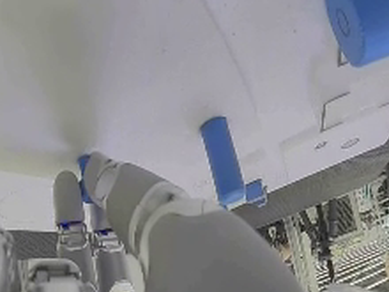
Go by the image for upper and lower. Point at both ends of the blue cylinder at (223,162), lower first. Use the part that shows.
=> (235,204) and (210,119)
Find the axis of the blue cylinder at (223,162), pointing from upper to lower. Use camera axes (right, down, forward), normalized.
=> [0.28, 0.84, -0.46]
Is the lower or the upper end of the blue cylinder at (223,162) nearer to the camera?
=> Lower
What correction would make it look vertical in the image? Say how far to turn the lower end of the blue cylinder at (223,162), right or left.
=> Turn it 16 degrees left
